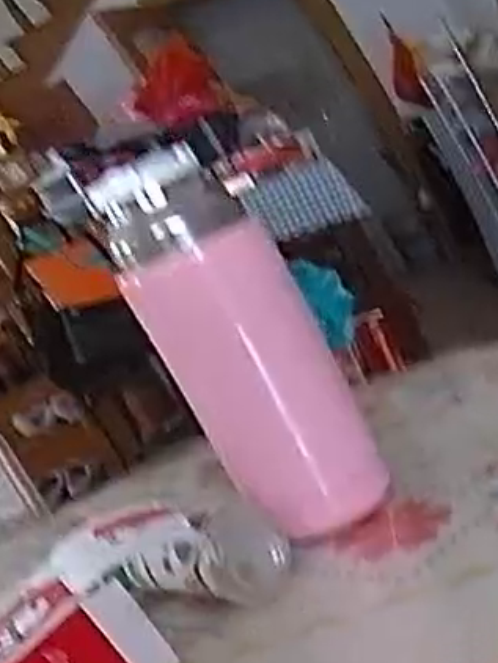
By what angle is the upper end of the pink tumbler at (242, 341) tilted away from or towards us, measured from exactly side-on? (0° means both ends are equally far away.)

towards us by 8 deg

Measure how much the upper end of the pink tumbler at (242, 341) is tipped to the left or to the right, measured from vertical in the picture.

to the left by 29 deg

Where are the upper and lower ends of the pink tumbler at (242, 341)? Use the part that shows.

(135, 161) and (337, 530)

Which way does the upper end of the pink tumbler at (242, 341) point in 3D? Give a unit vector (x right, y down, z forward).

x=-0.43, y=-0.89, z=-0.12

